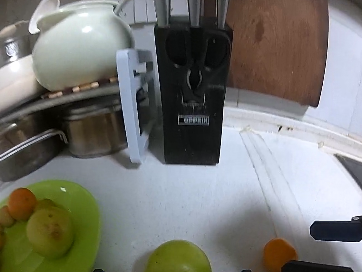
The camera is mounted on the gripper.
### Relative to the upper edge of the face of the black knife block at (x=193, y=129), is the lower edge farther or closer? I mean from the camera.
farther

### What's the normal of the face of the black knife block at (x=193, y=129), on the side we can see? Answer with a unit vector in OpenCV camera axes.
[-0.03, 0.27, -0.96]

